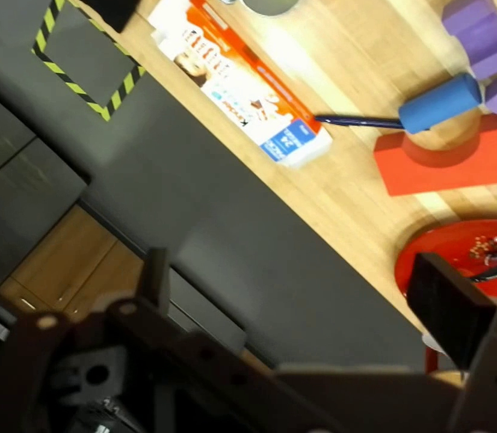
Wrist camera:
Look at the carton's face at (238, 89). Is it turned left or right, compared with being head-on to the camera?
Left
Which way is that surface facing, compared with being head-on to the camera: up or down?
Down
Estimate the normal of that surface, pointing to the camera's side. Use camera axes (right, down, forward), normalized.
[-0.30, 0.65, -0.70]
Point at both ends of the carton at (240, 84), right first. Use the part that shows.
(317, 160) and (158, 3)
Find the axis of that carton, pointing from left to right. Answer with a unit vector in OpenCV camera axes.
[0.71, 0.64, 0.29]
